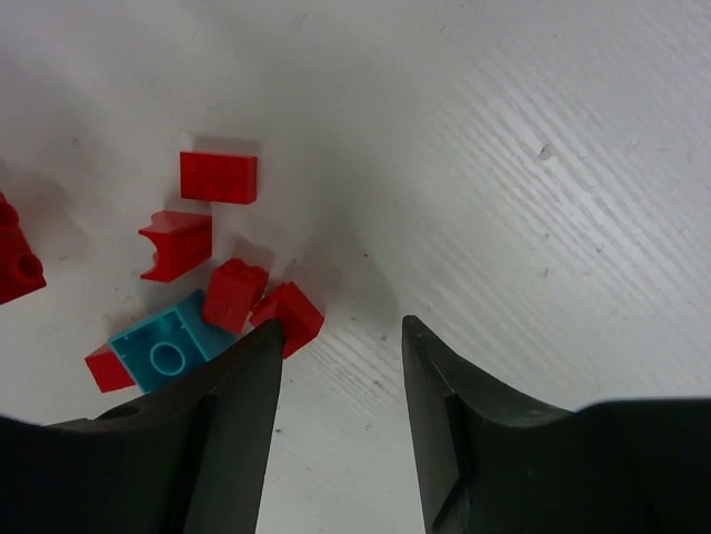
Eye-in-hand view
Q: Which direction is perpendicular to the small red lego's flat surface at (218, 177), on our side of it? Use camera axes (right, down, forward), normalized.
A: (-0.11, 0.26, -0.96)
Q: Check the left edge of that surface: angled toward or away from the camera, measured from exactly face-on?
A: Away from the camera.
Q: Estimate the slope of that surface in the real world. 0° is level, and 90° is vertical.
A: 2 degrees.
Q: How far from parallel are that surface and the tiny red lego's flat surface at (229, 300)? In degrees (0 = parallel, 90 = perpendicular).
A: 1 degree.
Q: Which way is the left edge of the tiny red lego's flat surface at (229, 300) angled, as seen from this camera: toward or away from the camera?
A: Away from the camera.
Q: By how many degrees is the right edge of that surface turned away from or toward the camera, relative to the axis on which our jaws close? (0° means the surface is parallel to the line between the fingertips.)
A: 6 degrees toward the camera.
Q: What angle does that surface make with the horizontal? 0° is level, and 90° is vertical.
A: 3 degrees.
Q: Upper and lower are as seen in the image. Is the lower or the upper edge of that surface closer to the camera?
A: The upper edge.
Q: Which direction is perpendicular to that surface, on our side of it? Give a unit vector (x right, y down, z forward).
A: (-0.12, 0.24, -0.96)
